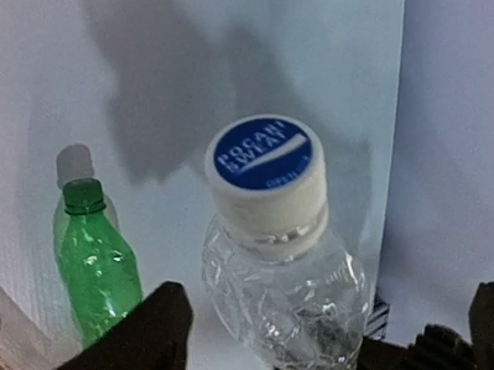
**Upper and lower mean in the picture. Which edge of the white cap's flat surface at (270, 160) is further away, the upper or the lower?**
the upper edge

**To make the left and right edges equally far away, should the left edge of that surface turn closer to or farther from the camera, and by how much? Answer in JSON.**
{"turn": "closer", "degrees": 9}

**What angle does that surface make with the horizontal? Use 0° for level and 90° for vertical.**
69 deg

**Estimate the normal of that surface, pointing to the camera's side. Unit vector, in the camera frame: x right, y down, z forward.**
(-0.18, -0.53, -0.83)

